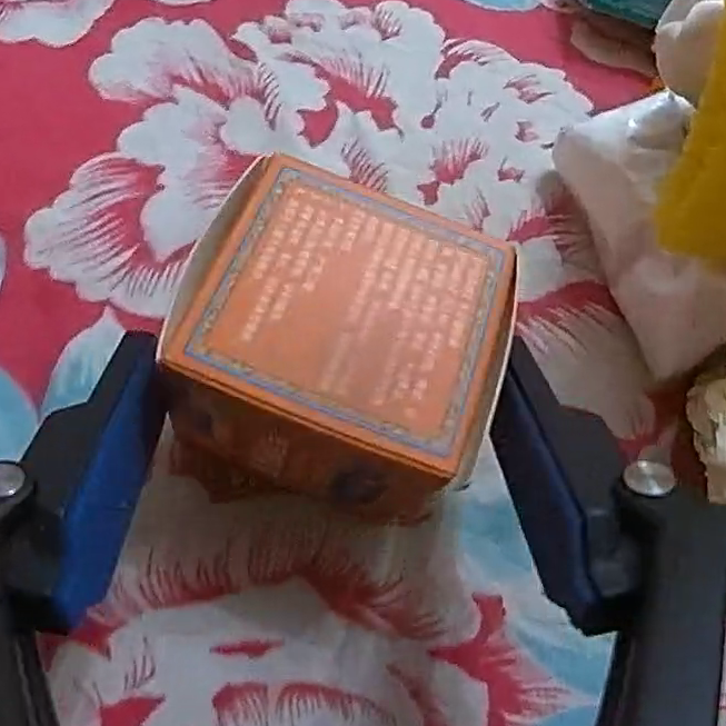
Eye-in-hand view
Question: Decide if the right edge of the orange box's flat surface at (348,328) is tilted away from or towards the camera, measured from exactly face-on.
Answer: away

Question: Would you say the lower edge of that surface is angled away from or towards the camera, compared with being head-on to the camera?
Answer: towards

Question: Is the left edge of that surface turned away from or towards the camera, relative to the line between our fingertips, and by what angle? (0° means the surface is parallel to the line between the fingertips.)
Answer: towards by 6 deg

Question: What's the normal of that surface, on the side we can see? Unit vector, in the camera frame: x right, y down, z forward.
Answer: x=0.16, y=-0.41, z=-0.90

